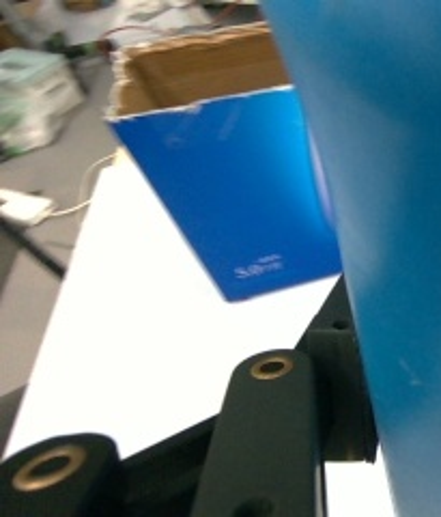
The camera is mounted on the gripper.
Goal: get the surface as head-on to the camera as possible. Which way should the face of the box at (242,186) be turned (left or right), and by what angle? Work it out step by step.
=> Normal (right, down, forward): (-0.01, 0.72, -0.69)
Result: 0°
